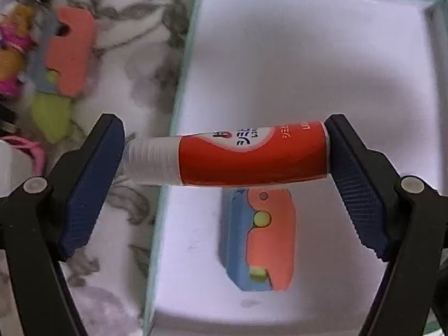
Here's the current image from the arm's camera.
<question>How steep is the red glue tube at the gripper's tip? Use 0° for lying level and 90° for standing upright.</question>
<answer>17°</answer>
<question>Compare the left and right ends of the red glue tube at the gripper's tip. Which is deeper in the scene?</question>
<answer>Left</answer>
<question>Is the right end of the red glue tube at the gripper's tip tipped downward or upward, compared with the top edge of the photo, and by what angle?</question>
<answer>2° up</answer>
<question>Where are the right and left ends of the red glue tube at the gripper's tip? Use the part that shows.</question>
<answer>[329, 152] and [122, 160]</answer>
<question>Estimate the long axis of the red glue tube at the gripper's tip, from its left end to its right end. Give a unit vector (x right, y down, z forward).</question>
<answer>[0.98, -0.03, -0.22]</answer>
